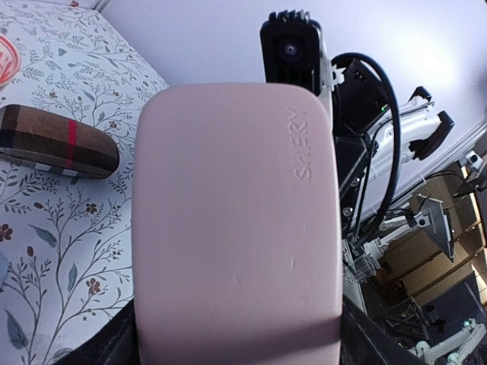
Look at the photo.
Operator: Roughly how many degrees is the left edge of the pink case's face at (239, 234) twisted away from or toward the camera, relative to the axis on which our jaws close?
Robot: Toward by 4 degrees.
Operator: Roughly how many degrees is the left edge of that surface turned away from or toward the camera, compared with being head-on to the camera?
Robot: Toward by 3 degrees.
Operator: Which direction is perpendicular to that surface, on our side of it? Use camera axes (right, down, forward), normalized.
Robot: x=0.07, y=-0.19, z=-0.98
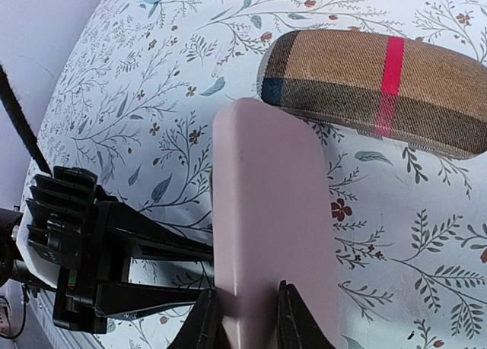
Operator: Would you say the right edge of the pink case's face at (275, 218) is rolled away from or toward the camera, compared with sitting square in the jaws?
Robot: Away.
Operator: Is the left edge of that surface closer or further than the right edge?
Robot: Closer.
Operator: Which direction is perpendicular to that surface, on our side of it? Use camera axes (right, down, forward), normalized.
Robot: x=0.72, y=-0.21, z=-0.67
